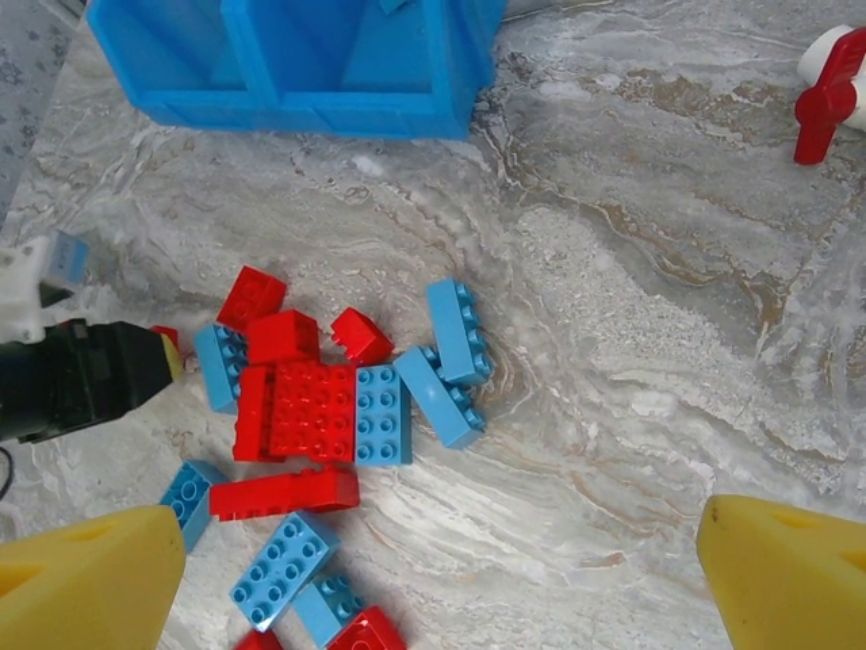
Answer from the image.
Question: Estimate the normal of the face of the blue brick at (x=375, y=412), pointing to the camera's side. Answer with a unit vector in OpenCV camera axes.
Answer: [-0.32, -0.27, -0.91]

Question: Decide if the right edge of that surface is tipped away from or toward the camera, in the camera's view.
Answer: Toward

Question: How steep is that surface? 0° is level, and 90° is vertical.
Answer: 1°

